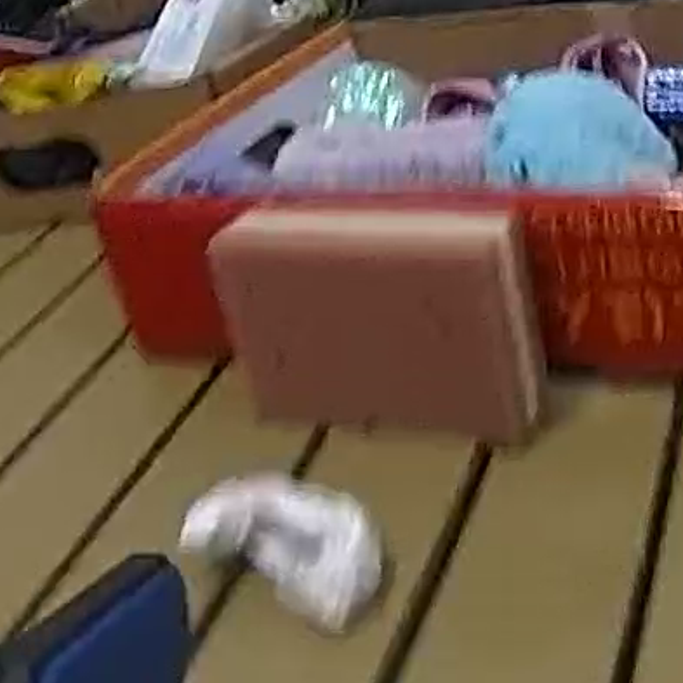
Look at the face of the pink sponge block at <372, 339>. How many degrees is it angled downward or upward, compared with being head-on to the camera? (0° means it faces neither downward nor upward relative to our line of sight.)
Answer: Downward by 30°
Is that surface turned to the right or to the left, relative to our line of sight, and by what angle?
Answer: To the left by 24°
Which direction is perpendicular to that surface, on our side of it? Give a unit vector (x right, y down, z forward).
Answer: (-0.38, 0.47, -0.80)
